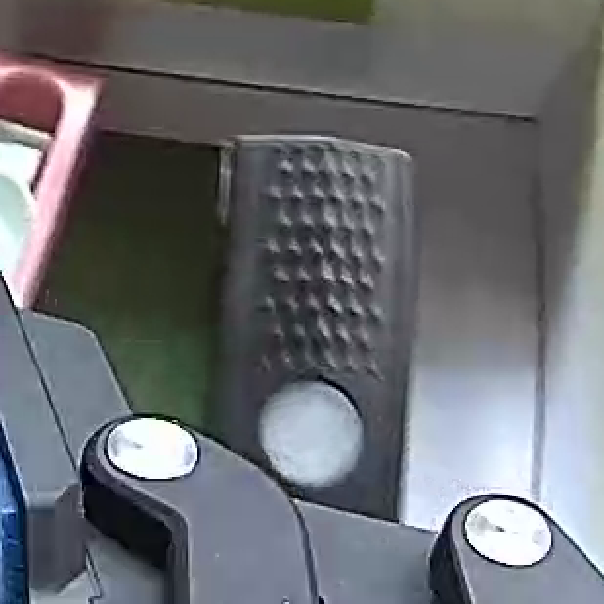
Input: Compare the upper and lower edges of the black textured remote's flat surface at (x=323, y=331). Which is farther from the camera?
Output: Upper
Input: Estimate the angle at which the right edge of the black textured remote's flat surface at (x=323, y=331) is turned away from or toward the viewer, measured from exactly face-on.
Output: 14° away
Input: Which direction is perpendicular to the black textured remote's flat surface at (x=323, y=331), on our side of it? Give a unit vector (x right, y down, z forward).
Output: x=0.21, y=-0.37, z=-0.91
